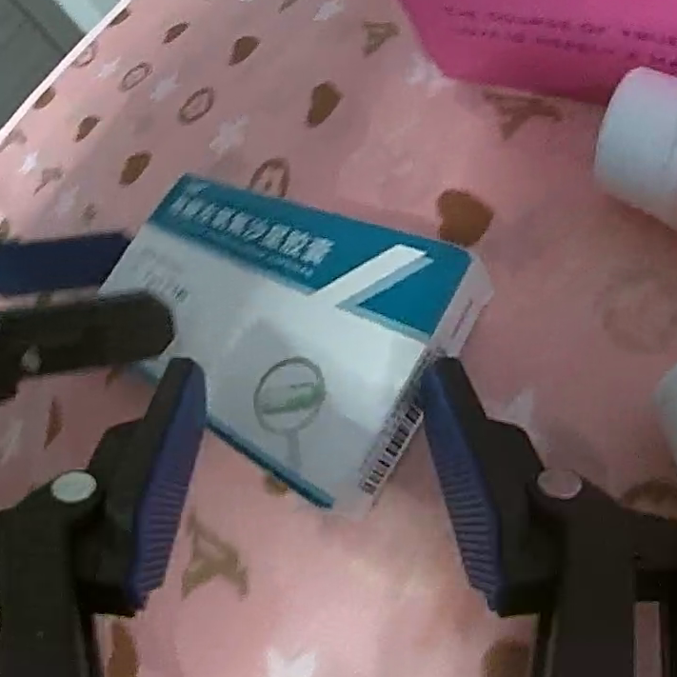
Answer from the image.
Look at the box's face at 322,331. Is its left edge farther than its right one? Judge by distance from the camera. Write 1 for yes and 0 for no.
1

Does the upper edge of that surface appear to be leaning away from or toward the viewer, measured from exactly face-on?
away from the viewer

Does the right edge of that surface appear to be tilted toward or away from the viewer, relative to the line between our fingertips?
toward the viewer

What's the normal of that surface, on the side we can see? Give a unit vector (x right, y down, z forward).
(-0.48, -0.39, -0.78)

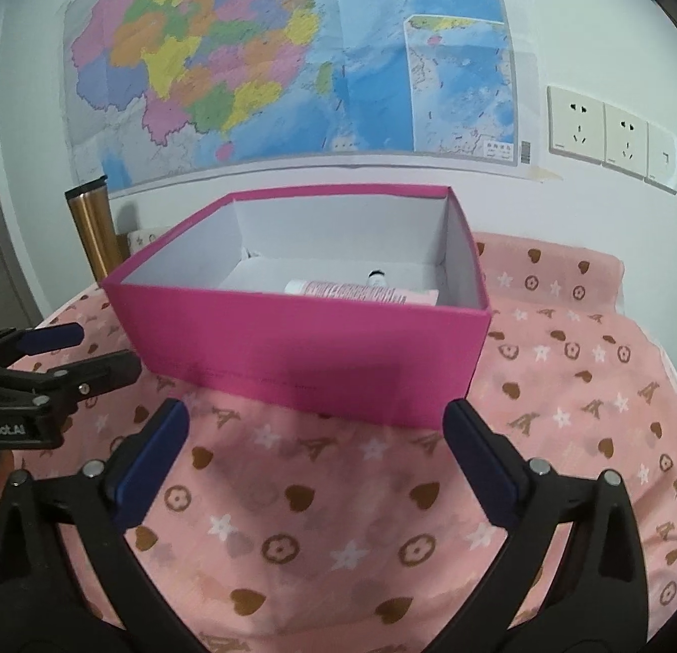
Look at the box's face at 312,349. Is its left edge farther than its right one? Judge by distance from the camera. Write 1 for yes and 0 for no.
1

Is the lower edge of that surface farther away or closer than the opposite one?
farther away

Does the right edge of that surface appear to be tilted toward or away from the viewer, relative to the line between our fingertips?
toward the viewer

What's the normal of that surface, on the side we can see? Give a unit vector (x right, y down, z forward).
(-0.25, 0.63, -0.74)

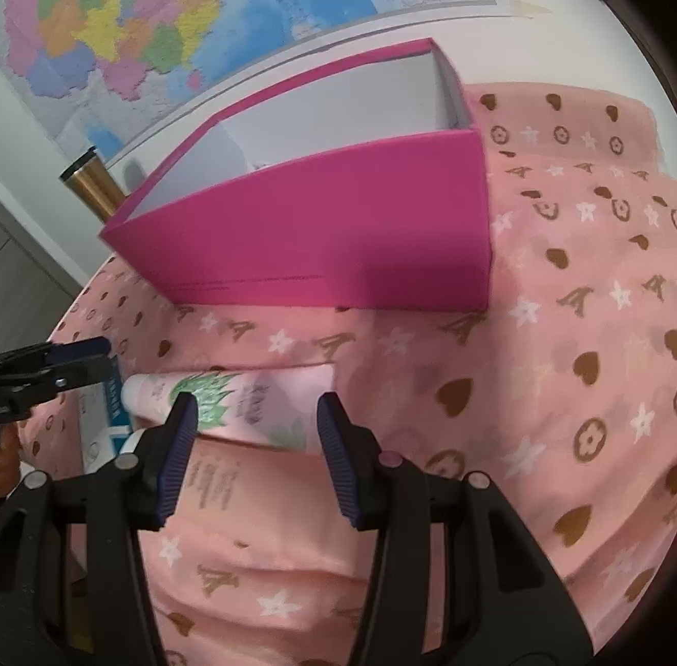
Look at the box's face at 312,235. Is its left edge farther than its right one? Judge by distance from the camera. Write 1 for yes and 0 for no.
1

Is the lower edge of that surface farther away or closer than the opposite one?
farther away

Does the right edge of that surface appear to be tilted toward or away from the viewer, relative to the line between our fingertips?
toward the viewer

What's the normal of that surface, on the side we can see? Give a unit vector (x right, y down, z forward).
(-0.27, 0.85, -0.46)

